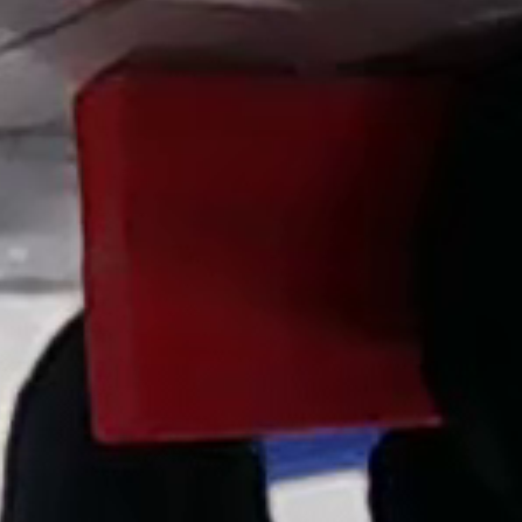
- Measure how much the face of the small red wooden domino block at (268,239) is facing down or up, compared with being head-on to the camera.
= down by 9 deg
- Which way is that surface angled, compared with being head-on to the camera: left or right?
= right
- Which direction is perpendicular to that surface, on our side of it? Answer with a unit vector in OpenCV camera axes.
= x=0.28, y=0.15, z=-0.95
